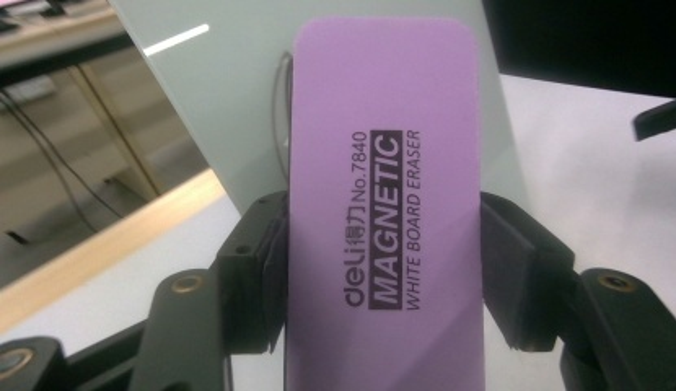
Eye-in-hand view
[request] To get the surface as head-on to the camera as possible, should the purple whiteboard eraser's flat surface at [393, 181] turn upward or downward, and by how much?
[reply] turn it 3° down
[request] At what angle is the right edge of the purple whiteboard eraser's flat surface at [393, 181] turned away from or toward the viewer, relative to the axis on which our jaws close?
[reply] 1° away
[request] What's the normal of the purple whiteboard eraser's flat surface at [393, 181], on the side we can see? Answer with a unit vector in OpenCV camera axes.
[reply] (0.00, -0.02, -1.00)
